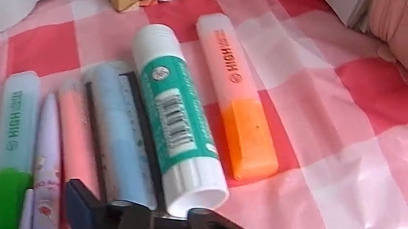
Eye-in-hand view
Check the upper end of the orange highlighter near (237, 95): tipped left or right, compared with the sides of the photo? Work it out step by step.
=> Ends: upper (208, 12); lower (259, 180)
Result: Left.
